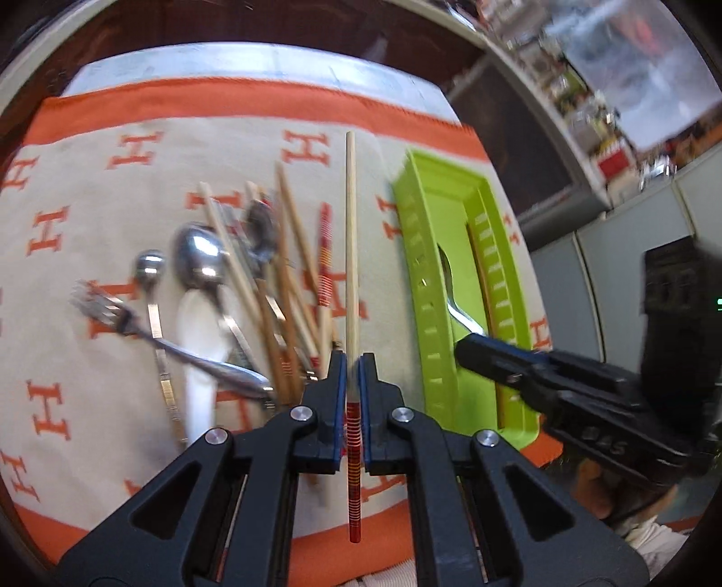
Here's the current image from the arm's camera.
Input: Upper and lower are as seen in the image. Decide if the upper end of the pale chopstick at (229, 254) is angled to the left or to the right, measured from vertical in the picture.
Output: Left
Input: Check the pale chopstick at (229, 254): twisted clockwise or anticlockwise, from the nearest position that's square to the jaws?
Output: Anticlockwise
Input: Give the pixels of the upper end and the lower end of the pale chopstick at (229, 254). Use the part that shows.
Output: (203, 181) and (262, 326)
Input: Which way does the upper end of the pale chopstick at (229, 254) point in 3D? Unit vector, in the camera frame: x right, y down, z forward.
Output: x=-0.48, y=-0.88, z=0.06
